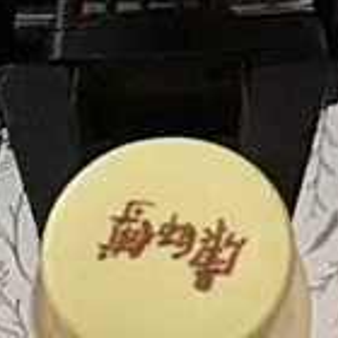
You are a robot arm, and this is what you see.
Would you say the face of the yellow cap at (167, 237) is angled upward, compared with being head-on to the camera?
Yes
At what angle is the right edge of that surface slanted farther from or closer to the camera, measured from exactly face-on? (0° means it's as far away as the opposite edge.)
Closer by 2 deg
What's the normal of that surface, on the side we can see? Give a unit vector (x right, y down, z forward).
[-0.04, -0.29, -0.96]
